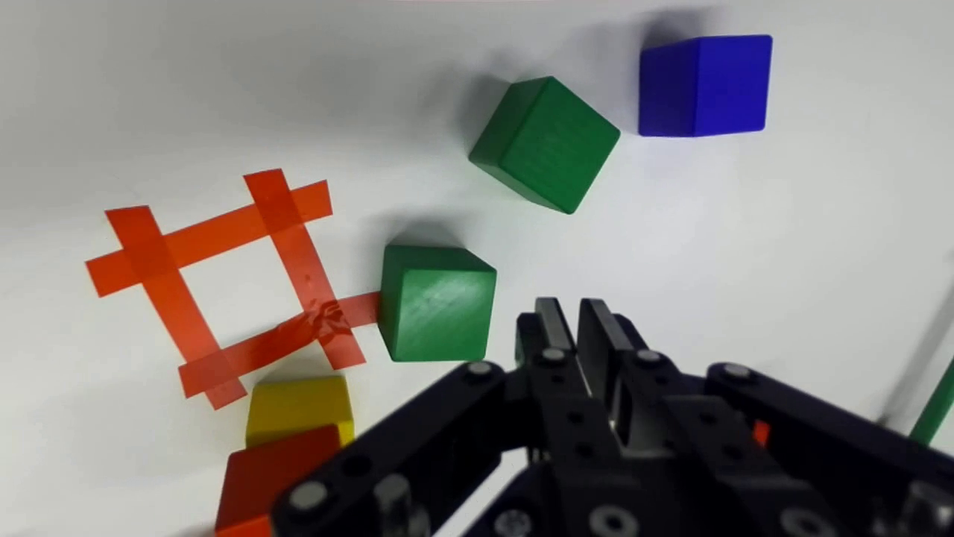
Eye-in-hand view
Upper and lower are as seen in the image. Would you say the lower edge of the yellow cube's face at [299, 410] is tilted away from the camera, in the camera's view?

no

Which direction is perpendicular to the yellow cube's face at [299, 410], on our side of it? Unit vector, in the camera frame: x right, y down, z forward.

[0.05, -0.96, -0.28]

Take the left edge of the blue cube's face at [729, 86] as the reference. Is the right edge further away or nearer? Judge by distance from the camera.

further away

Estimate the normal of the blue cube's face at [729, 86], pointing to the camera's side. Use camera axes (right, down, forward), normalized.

[0.33, 0.28, -0.90]

